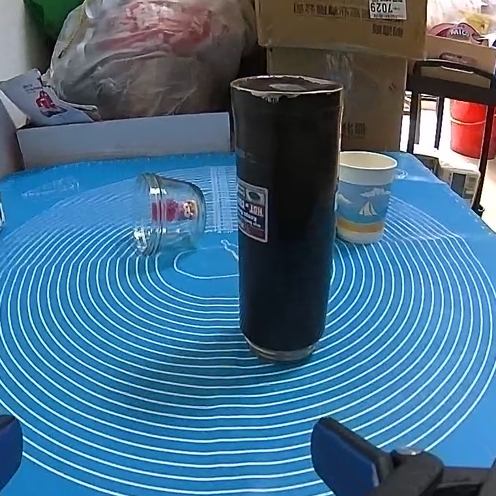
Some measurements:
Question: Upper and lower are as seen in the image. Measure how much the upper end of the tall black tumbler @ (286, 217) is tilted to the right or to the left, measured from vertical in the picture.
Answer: 0°

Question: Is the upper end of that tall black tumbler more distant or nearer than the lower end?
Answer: nearer

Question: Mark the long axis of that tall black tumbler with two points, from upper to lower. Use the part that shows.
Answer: (282, 75) and (283, 360)

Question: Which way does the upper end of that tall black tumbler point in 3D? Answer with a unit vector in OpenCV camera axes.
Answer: x=-0.03, y=-0.89, z=-0.46

